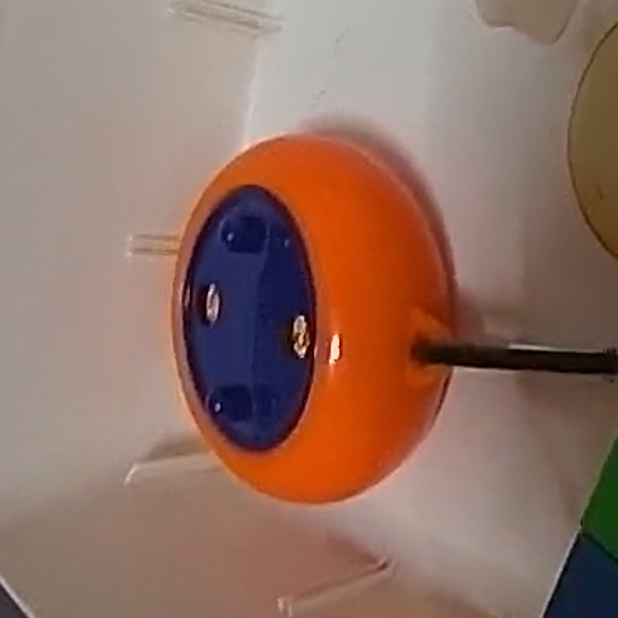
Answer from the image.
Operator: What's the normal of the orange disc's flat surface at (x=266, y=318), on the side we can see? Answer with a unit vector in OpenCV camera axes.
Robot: (-0.77, 0.01, -0.64)
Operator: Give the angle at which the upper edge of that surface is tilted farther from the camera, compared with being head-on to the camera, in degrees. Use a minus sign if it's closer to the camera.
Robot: -2
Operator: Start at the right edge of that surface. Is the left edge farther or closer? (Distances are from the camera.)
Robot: farther
